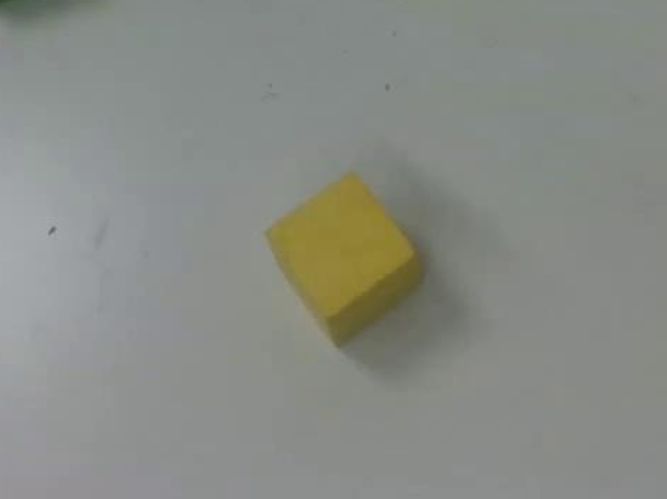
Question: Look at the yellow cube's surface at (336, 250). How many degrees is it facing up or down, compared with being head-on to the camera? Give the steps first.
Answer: Normal (right, down, forward): [-0.06, -0.29, -0.96]
Result: Up by 17°

